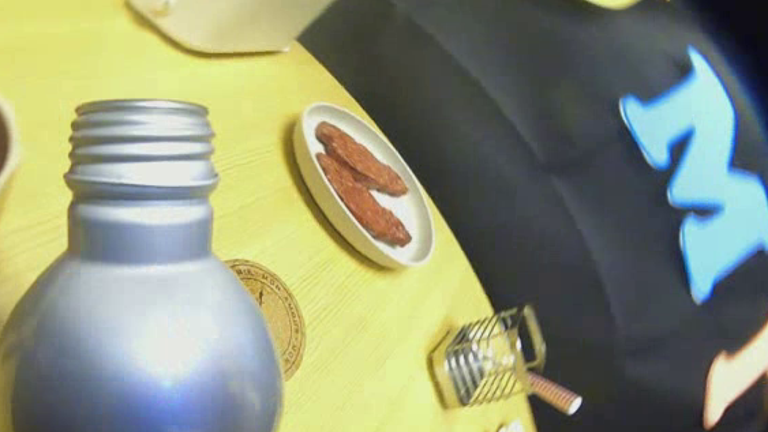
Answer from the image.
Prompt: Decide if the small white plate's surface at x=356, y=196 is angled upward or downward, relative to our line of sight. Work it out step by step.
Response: Normal (right, down, forward): x=0.71, y=-0.52, z=-0.47
Result: Upward.

